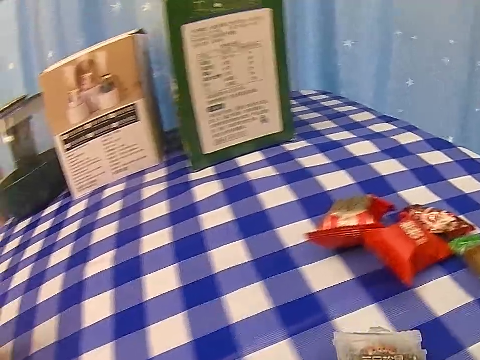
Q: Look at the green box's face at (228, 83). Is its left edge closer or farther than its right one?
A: closer
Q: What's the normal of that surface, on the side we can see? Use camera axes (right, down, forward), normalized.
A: x=0.26, y=0.34, z=-0.90
